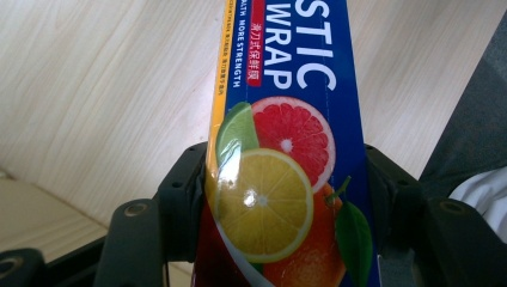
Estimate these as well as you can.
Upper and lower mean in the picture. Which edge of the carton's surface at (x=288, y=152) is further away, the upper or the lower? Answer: Upper.
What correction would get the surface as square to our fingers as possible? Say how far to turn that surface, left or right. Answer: Turn it left by 3 degrees.
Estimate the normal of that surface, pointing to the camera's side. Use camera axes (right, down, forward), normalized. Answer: [0.05, -0.33, -0.94]
